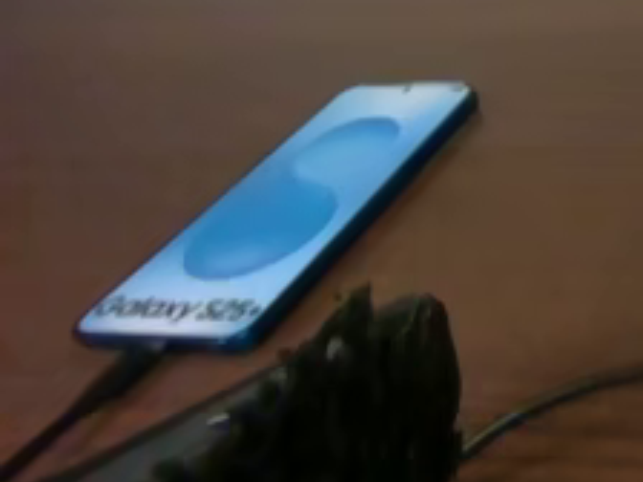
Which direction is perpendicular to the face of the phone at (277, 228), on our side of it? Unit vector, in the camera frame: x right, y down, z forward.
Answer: [-0.39, -0.75, -0.53]
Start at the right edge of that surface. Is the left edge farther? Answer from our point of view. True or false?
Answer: true
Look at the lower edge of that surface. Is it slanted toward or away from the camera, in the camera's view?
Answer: toward
